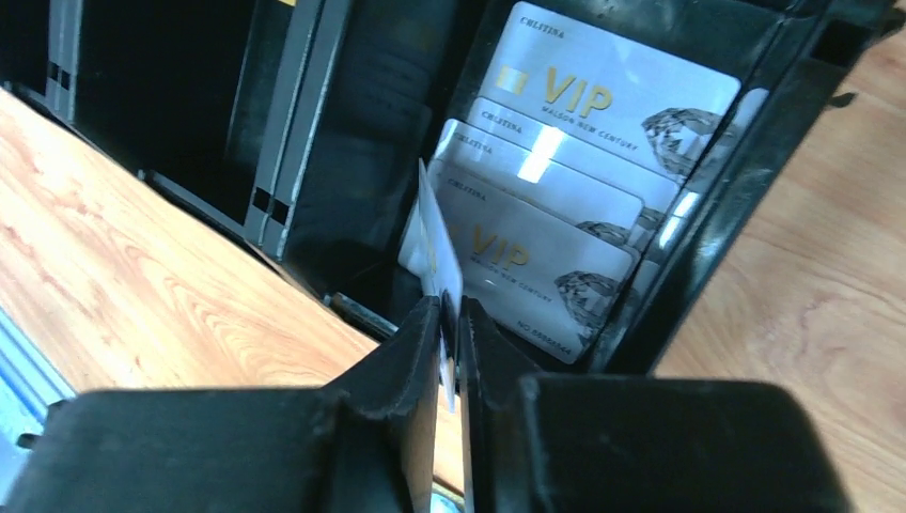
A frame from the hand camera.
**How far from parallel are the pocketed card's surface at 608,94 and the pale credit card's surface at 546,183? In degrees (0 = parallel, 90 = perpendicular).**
1°

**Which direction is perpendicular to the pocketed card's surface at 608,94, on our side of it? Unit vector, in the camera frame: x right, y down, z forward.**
[-0.41, 0.15, -0.90]

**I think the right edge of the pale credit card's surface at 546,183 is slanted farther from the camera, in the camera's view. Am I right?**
no

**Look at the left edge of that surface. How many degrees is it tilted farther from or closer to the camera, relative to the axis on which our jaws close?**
farther by 24°

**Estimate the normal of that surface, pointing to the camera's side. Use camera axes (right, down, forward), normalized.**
[-0.40, 0.15, -0.90]

